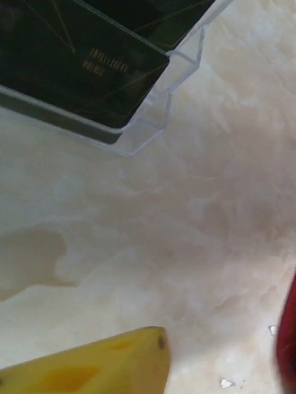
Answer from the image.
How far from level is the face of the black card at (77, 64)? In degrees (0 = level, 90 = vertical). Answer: 59 degrees
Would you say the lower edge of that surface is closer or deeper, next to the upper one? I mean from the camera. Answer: Deeper
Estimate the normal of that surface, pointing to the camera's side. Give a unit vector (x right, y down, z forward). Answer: [0.16, 0.73, -0.67]
